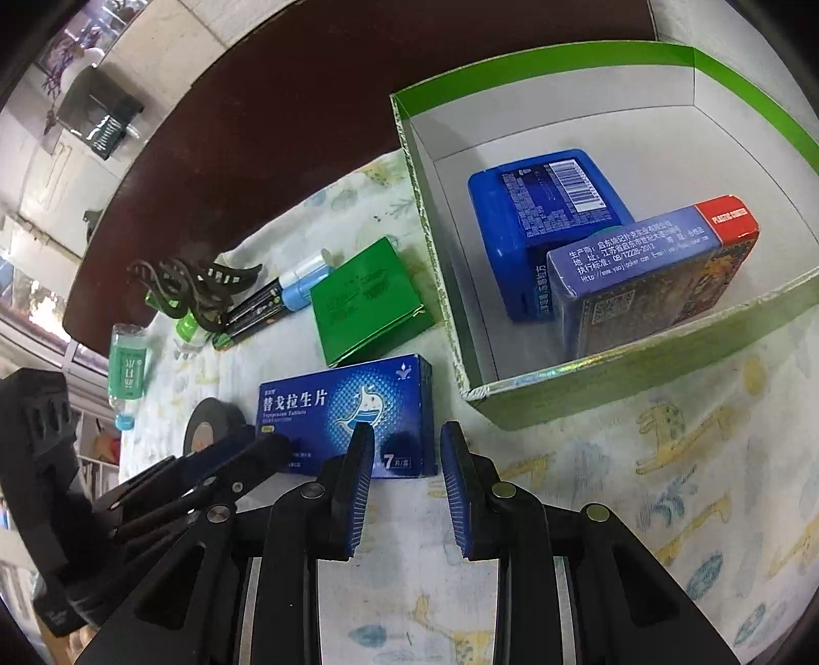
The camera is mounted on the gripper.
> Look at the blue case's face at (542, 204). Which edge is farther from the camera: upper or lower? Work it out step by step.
Normal (right, down, forward): (-0.43, -0.38, -0.82)
Result: the upper edge
